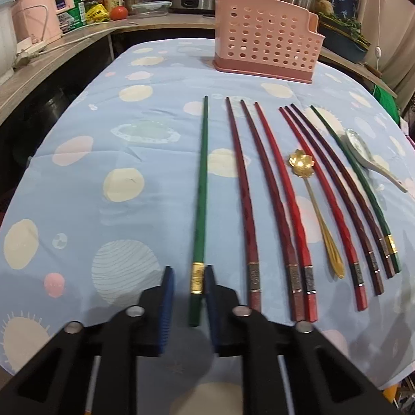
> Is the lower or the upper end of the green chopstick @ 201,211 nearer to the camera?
lower
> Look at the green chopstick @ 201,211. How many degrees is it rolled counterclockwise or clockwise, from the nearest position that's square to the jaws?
6 degrees CW
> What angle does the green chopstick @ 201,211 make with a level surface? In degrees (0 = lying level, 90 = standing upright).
0 degrees
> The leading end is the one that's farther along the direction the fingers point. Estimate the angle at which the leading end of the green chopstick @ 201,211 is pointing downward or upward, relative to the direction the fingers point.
47 degrees up
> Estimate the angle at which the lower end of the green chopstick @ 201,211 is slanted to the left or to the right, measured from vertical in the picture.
3 degrees left
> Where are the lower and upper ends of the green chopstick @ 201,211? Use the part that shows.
193,326 and 206,95
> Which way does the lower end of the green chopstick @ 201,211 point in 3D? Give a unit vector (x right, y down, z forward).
x=-0.03, y=0.86, z=-0.51
